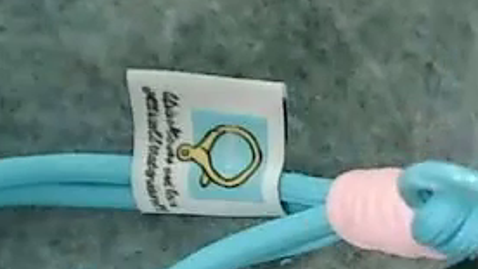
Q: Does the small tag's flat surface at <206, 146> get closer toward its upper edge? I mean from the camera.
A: No
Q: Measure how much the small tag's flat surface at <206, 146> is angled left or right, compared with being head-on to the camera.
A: Left by 7 degrees
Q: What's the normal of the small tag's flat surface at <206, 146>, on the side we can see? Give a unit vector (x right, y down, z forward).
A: (-0.09, -0.18, -0.98)
